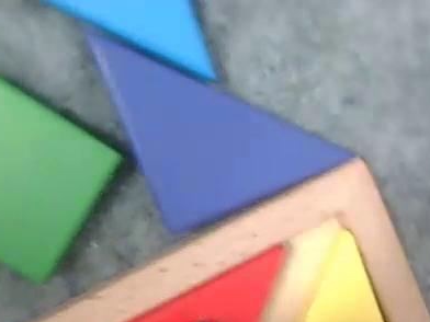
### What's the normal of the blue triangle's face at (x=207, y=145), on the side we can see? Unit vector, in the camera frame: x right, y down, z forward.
[0.10, 0.01, -0.99]

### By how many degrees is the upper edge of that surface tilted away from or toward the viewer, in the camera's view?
away by 1 degree

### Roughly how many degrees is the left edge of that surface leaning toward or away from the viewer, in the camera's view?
toward by 5 degrees

